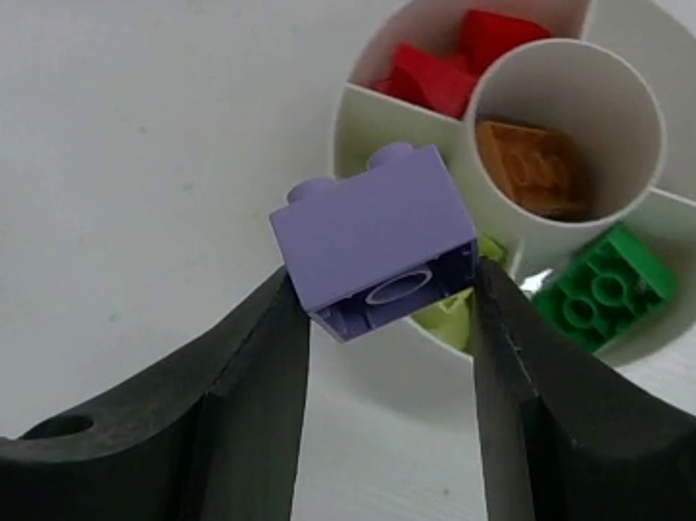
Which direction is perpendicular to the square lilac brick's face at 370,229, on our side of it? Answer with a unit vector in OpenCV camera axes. [-0.19, -0.26, -0.95]
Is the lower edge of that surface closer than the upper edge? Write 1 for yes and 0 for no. 1
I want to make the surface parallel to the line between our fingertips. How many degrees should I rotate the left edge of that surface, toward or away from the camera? Turn it 5 degrees toward the camera
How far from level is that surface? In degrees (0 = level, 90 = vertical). 12 degrees
